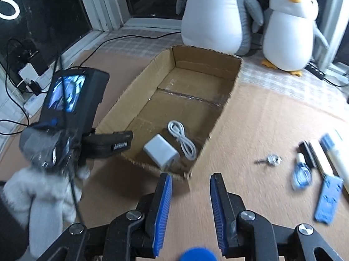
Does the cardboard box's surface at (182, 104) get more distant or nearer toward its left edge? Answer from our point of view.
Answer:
More distant.
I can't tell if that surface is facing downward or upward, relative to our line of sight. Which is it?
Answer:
Up.
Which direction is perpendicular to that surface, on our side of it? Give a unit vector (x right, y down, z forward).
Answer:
[-0.15, -0.55, -0.82]
